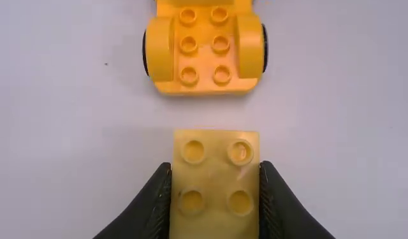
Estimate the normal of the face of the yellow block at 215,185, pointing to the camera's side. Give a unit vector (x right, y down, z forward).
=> [-0.05, -0.14, -0.99]
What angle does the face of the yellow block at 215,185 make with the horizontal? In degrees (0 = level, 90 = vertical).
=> 1°.
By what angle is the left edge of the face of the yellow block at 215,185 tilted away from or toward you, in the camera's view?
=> 0°.
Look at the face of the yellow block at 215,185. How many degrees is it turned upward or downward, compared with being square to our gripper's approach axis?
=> Up by 41°.
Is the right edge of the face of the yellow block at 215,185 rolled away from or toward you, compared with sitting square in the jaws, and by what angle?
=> Toward by 1°.
